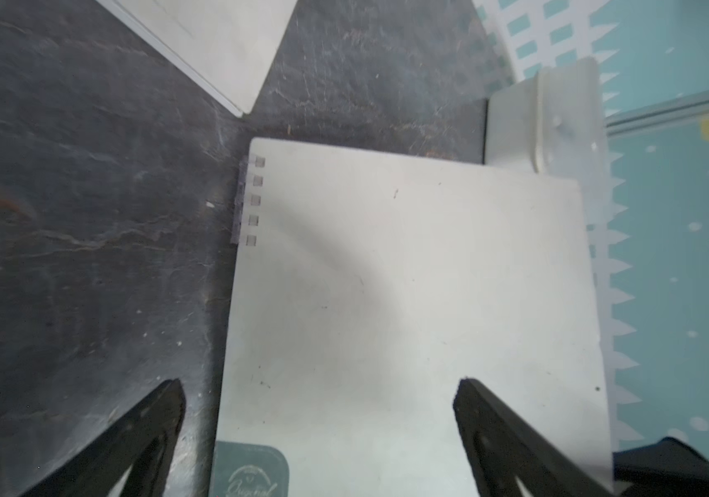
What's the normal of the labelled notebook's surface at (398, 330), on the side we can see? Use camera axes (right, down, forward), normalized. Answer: [0.24, -0.11, -0.96]
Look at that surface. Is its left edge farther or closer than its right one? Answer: Closer
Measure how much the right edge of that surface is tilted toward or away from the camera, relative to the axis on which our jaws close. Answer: Away by 6 degrees
